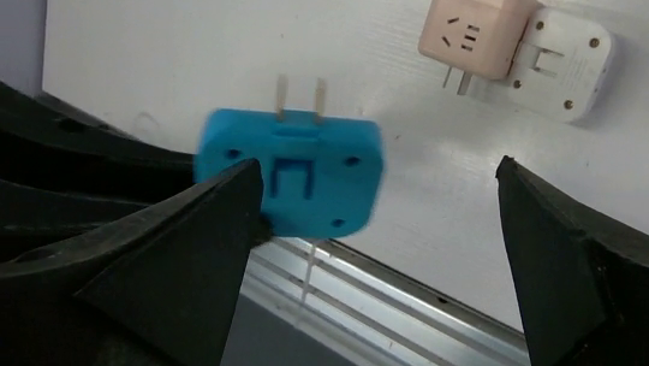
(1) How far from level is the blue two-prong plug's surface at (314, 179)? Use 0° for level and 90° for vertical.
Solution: 47°
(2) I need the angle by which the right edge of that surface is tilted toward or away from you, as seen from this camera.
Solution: 0°
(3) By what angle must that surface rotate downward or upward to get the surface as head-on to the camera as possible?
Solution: turn it upward by 43°
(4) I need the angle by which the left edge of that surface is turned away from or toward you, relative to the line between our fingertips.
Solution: toward me by 8°
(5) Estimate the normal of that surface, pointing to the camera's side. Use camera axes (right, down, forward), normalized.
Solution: (0.01, 0.69, -0.72)
